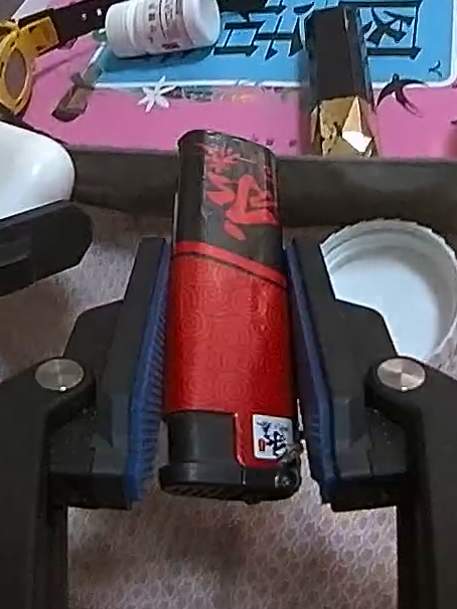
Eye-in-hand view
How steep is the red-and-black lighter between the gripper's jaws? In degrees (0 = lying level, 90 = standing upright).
1°
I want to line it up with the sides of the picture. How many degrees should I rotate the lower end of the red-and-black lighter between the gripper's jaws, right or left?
turn it left by 2°
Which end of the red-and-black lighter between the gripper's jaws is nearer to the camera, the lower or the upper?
lower
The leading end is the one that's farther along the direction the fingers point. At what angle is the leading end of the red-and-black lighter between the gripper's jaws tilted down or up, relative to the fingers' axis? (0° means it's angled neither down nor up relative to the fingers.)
up by 29°
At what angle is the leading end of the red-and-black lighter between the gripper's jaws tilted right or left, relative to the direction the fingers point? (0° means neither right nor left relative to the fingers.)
left by 3°
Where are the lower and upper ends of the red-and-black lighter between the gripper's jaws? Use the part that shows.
[235, 502] and [219, 130]
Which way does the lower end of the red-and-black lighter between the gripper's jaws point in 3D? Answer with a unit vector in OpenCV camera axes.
(0.04, 0.89, -0.45)
